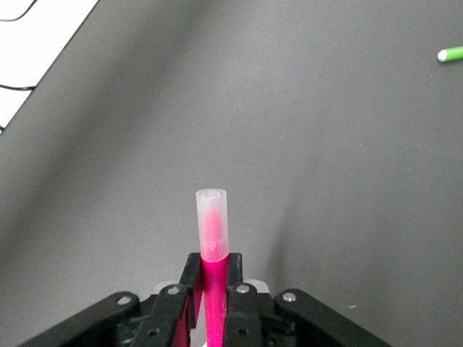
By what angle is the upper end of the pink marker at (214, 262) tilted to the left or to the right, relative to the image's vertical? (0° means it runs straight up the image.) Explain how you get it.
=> Ends: upper (213, 188); lower (215, 346)
Result: 1 deg to the left.
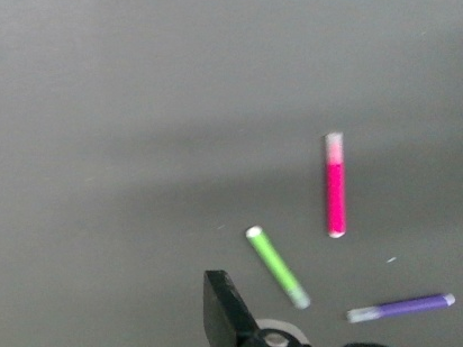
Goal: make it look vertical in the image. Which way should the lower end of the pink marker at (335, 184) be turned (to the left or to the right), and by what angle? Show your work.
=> Ends: lower (337, 237); upper (334, 132)
Result: Turn it 2 deg to the left.
